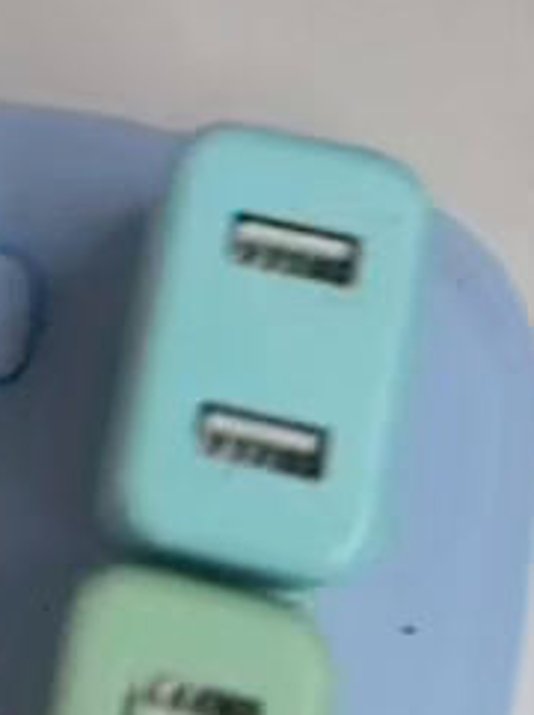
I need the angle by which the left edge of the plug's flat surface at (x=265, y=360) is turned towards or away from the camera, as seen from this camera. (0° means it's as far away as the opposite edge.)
Towards by 5 degrees
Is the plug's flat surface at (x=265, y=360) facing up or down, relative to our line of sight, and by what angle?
Up by 7 degrees
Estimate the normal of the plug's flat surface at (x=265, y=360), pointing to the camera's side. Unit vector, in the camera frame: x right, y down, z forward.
x=0.09, y=-0.12, z=-0.99
